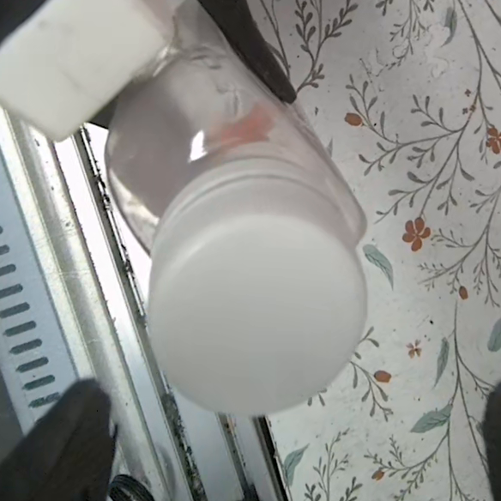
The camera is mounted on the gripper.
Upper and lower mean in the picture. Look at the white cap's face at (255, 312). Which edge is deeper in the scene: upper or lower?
the lower edge
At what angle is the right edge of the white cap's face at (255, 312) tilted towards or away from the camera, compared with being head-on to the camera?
away from the camera by 7°
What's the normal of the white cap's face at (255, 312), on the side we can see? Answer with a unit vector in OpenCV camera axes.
(0.09, 0.47, -0.88)
